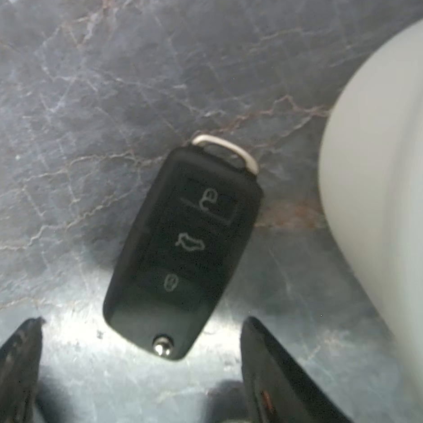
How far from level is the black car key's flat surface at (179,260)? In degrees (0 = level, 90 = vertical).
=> 1 degree
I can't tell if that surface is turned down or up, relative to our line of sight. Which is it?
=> Down
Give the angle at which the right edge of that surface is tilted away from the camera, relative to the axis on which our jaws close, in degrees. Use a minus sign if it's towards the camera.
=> -9
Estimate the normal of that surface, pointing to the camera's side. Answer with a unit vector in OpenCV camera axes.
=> (0.05, 0.26, -0.97)
